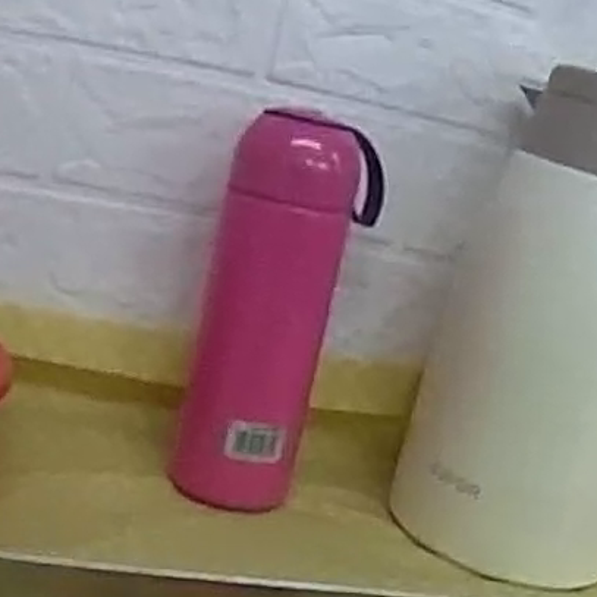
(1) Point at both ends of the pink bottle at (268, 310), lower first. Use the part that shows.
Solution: (221, 506) and (316, 115)
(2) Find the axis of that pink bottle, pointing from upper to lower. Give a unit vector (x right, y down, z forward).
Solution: [-0.24, 0.96, 0.14]
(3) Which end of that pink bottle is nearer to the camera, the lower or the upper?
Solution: Upper
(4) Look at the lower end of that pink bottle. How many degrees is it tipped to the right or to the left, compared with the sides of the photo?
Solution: 14° left
